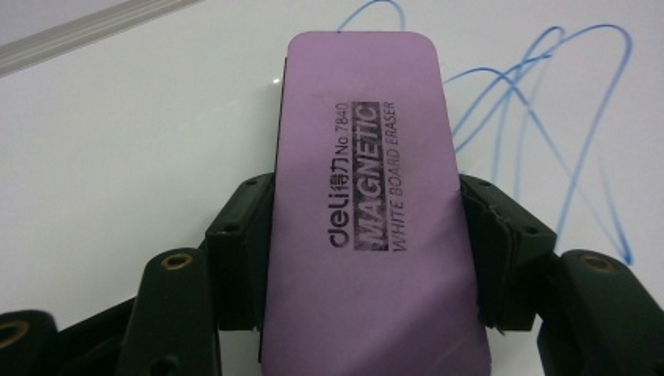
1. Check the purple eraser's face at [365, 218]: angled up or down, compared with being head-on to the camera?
Up
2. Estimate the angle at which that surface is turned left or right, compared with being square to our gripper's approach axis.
1° right
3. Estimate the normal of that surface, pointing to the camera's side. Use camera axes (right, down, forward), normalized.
(0.02, -0.40, -0.92)
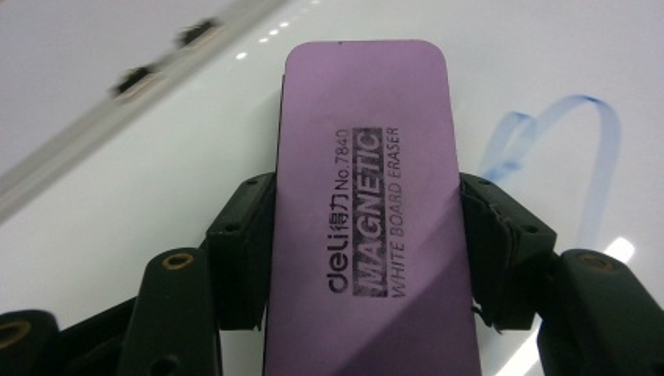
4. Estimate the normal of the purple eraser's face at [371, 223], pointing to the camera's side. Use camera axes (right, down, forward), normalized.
(-0.04, -0.31, -0.95)
